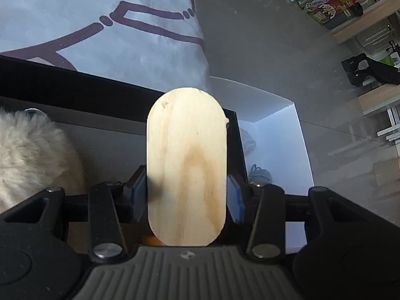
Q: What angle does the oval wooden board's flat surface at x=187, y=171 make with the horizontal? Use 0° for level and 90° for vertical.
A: 40 degrees
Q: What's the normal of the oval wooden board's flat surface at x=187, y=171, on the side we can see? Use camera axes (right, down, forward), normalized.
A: (0.03, -0.09, -1.00)
